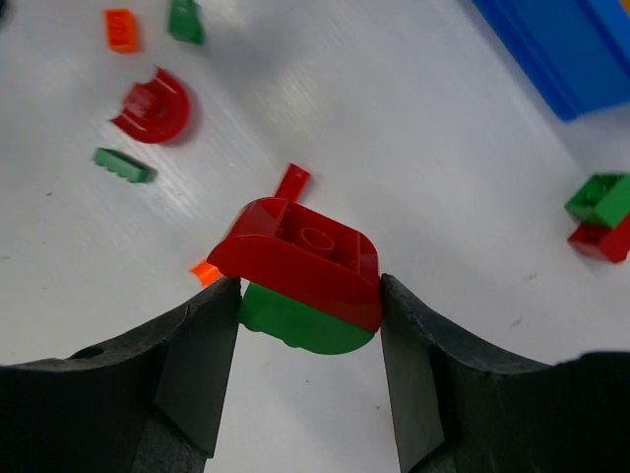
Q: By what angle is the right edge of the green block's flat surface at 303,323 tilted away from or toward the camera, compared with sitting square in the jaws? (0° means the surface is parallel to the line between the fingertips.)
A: 6 deg toward.
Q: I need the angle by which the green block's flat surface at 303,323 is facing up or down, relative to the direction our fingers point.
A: 20 deg up.
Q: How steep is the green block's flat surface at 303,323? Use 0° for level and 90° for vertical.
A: 24 deg.
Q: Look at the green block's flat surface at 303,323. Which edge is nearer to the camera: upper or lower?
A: Upper.
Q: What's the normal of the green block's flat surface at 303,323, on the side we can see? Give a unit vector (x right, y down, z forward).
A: (-0.14, 0.50, -0.85)
